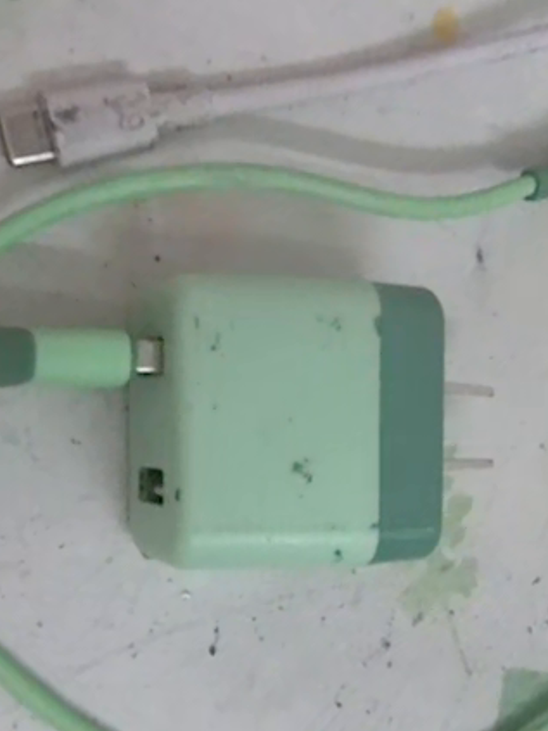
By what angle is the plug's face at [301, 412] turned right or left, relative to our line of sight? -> 23° right
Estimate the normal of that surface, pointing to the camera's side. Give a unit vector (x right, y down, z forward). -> x=0.37, y=-0.03, z=-0.93
